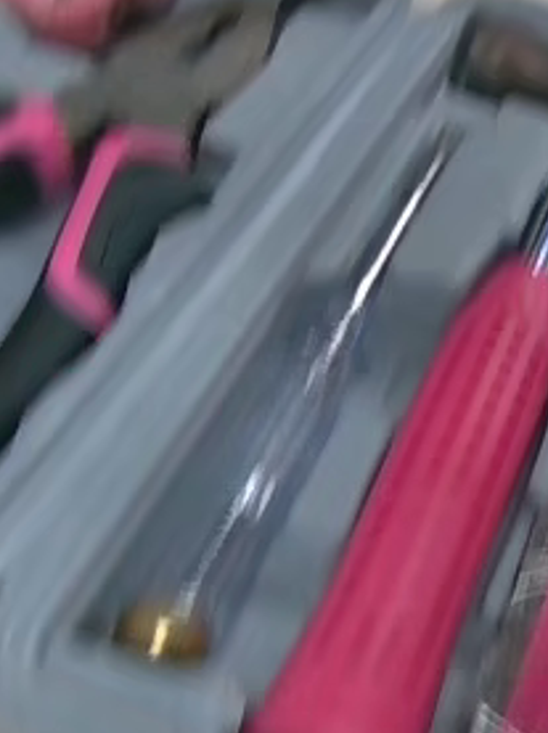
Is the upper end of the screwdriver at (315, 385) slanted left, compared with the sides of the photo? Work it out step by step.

Ends: upper (443, 134); lower (172, 668)
Result: no

